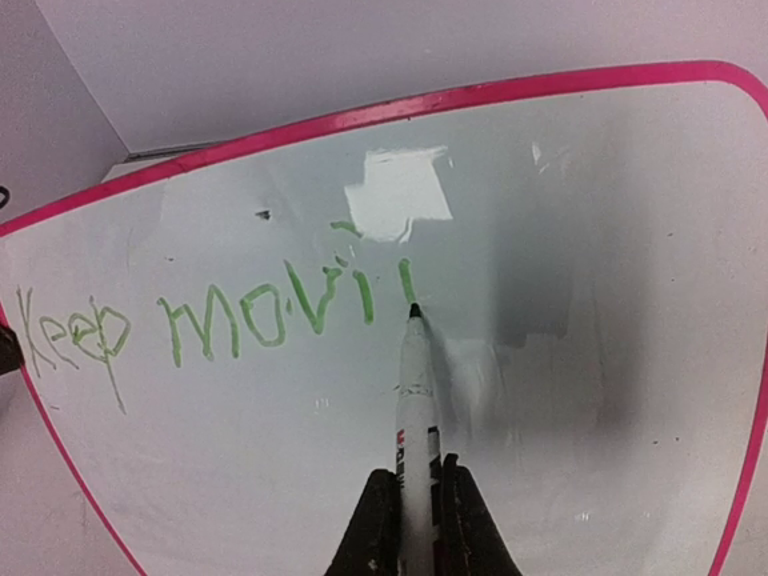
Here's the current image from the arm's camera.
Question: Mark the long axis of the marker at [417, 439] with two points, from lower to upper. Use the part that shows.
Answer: [420, 575] and [415, 303]

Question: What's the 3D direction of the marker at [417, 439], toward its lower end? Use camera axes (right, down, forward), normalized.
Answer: (-0.05, 0.45, -0.89)

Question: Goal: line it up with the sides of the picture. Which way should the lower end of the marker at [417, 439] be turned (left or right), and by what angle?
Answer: Turn it left by 1°.

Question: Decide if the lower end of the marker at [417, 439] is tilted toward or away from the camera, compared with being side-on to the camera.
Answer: Toward.

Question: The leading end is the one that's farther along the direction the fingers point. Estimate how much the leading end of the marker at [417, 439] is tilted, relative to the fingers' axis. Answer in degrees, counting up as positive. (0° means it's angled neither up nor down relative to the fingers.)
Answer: -4

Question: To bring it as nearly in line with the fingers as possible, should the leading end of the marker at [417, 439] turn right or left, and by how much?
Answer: Turn it right by 1°.

